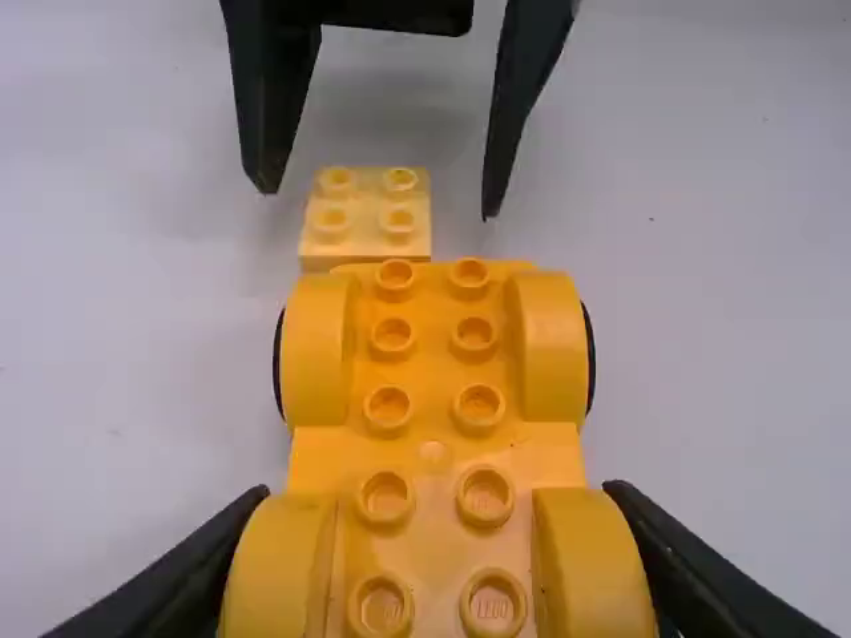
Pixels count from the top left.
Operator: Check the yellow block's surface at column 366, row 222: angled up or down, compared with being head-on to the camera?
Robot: up
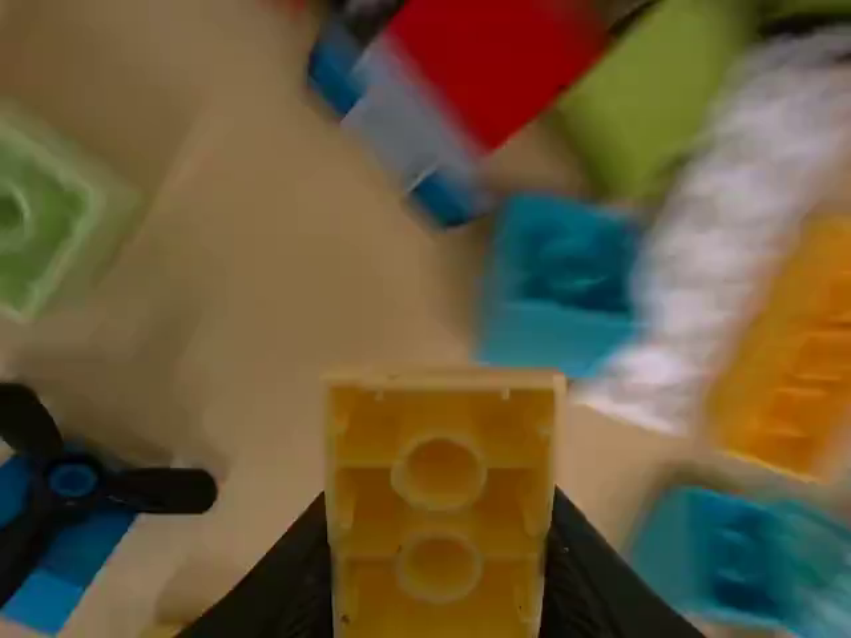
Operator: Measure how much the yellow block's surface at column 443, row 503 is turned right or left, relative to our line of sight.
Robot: 3 deg right
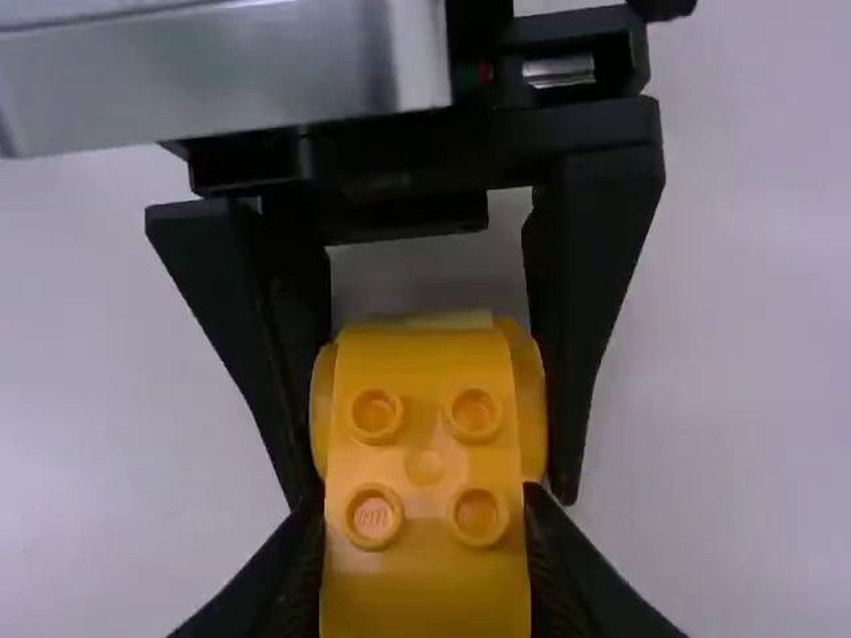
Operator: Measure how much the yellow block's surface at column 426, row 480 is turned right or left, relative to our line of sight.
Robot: 2 deg left
